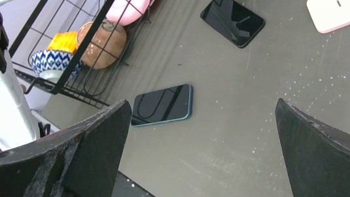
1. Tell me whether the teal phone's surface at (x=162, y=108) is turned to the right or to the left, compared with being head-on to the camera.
Left
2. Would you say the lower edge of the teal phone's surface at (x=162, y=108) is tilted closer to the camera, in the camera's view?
Yes
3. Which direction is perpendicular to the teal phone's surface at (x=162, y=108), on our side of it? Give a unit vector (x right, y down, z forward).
[-0.59, -0.33, -0.74]
